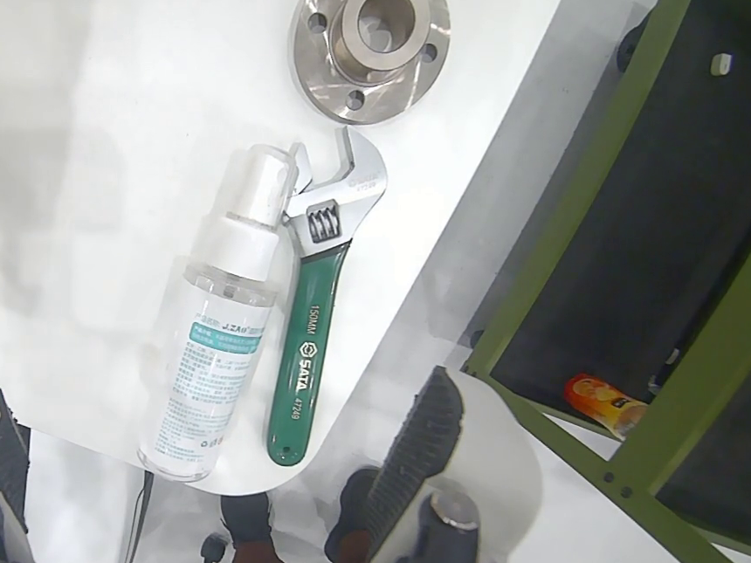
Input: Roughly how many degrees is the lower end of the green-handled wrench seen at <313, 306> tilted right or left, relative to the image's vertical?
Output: 11 degrees left.
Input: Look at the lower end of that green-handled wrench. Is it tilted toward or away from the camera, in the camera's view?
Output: Away from the camera.
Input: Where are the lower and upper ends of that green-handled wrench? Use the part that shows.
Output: <280, 464> and <348, 127>
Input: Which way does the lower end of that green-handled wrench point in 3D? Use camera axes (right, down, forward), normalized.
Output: [-0.21, 0.97, 0.13]
